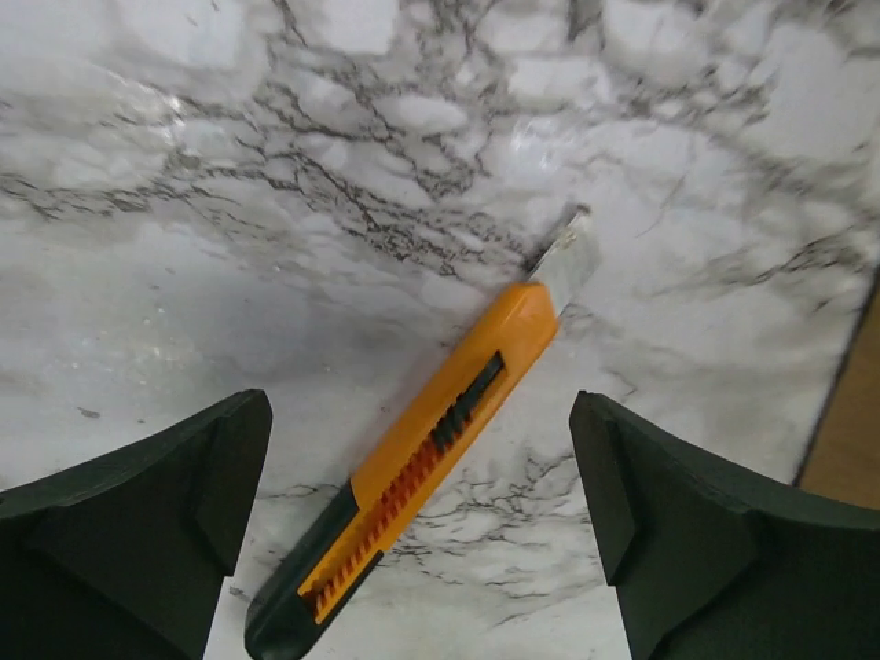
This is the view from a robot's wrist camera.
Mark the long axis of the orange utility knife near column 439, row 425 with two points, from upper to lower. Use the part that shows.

column 602, row 220 and column 254, row 658

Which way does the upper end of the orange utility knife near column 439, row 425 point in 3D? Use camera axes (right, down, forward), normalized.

(0.62, -0.79, -0.02)

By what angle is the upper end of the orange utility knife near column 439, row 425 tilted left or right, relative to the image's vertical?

Right by 38 degrees.

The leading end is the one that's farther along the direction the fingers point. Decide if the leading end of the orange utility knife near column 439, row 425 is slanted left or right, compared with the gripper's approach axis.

Right.

